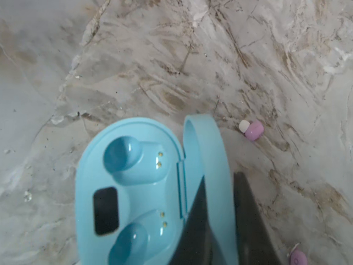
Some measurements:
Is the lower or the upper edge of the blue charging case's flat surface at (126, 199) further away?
the lower edge

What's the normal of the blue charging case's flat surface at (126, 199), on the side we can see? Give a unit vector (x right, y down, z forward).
(0.27, 0.17, -0.95)

